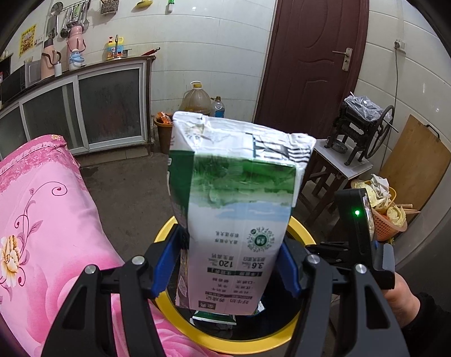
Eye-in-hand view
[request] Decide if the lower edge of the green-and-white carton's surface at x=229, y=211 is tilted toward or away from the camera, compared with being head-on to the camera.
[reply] Away
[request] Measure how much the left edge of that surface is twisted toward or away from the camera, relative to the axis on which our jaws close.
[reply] Away by 3°
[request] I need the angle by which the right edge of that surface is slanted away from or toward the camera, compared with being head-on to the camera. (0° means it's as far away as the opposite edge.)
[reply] Toward by 1°
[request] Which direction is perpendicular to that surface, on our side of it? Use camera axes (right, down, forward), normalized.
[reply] x=-0.05, y=0.12, z=-0.99
